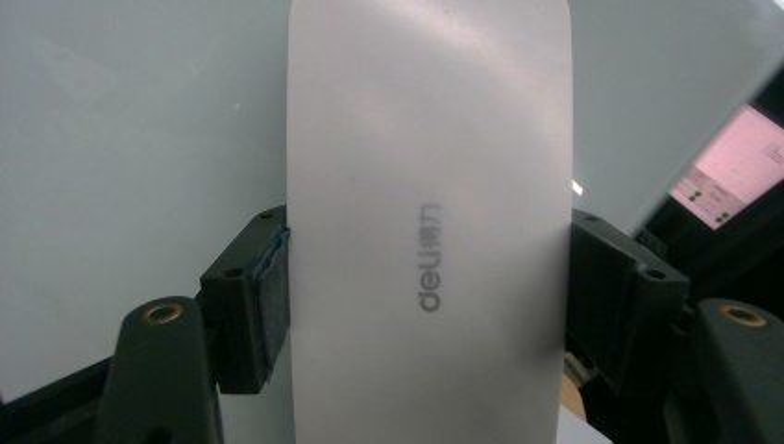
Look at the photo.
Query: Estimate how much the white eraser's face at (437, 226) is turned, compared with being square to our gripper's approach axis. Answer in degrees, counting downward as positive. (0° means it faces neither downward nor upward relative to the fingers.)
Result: -17
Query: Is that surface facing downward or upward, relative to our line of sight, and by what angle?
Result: down by 1 deg
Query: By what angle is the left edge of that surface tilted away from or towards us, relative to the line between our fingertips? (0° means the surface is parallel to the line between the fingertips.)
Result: away by 1 deg
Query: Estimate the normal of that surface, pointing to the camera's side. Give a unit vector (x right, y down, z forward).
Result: [0.00, 0.01, -1.00]
